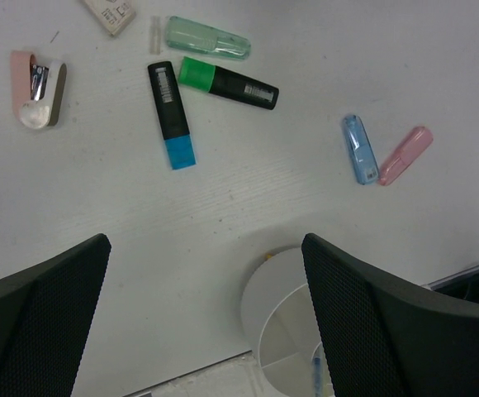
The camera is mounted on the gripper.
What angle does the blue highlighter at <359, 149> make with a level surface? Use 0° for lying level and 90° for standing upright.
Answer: 3°
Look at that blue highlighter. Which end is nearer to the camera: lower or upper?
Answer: The upper end
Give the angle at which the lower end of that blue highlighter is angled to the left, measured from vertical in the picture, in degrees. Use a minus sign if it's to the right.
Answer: -17
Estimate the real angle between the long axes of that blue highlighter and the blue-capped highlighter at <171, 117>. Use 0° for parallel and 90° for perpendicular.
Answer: 11°
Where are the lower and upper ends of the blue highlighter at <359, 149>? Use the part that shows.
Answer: <370, 184> and <349, 114>
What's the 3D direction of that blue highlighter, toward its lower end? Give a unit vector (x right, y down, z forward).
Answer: x=0.37, y=0.89, z=0.27
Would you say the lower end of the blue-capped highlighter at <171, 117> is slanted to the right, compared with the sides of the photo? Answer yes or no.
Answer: Yes
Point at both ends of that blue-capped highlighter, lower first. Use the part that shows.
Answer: <183, 168> and <159, 62>
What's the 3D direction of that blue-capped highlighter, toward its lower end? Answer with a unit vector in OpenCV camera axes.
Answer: x=0.19, y=0.95, z=0.25
